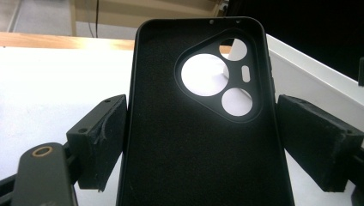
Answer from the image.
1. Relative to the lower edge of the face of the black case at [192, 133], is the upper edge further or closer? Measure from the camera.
Further.
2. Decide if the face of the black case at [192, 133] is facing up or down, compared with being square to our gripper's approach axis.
Up.
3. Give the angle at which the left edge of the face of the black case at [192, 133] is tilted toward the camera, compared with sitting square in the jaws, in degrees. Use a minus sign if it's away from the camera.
-1
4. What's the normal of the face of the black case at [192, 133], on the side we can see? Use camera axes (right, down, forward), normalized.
[-0.02, -0.32, -0.95]
